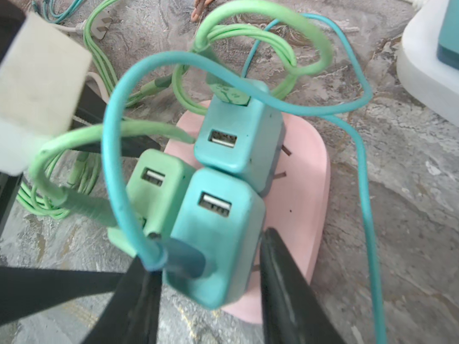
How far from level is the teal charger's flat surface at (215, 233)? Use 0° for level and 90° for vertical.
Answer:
5 degrees
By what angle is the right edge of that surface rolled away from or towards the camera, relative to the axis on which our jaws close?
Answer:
19 degrees towards
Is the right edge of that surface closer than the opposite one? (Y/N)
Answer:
Y
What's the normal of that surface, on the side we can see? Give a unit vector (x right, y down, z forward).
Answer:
(-0.25, -0.27, -0.93)
